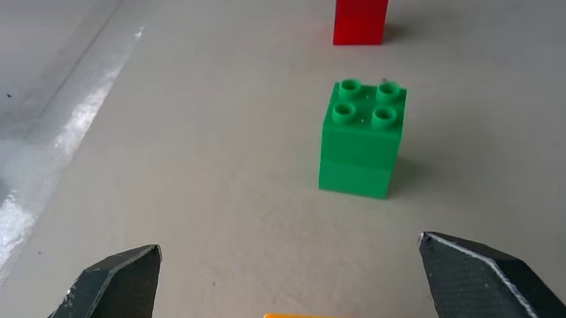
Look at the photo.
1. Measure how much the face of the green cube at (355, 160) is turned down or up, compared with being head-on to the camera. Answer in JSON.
{"direction": "down", "degrees": 37}
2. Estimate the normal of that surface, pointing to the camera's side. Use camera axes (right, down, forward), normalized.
(-0.21, 0.60, -0.77)
